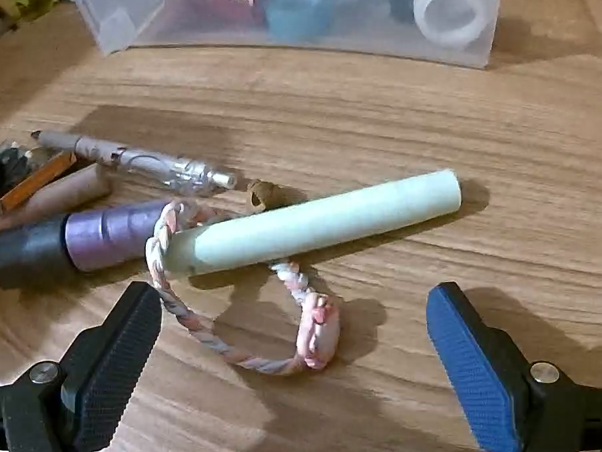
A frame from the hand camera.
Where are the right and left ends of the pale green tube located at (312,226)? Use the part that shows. (460,188) and (163,260)
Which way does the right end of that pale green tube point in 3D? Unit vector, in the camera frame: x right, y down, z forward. [0.97, -0.23, 0.03]
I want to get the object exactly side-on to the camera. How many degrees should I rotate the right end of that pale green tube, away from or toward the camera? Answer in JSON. {"turn": "toward", "degrees": 4}
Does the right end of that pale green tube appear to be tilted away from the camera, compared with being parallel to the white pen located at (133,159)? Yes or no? yes
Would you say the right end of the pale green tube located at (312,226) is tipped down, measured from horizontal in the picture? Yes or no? no
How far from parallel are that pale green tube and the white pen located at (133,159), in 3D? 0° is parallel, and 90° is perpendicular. 34°
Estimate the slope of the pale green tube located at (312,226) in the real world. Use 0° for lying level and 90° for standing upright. 3°
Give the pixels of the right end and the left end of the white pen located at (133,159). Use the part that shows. (235,188) and (32,131)
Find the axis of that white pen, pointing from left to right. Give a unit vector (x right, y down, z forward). [0.92, 0.26, -0.29]
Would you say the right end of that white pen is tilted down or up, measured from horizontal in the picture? down
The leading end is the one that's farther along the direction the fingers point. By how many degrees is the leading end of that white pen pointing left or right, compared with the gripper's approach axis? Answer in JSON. {"direction": "left", "degrees": 67}
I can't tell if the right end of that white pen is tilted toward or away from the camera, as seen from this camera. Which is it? toward
